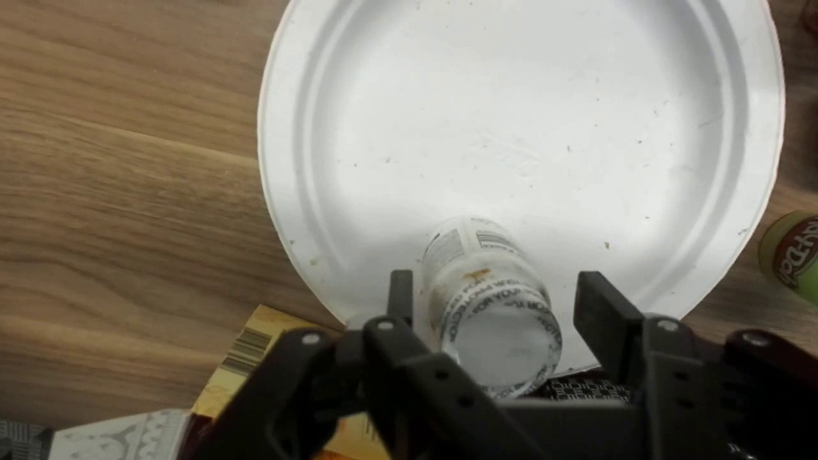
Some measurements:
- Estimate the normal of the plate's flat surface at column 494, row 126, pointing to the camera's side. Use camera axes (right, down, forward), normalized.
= [0.00, 0.29, -0.96]
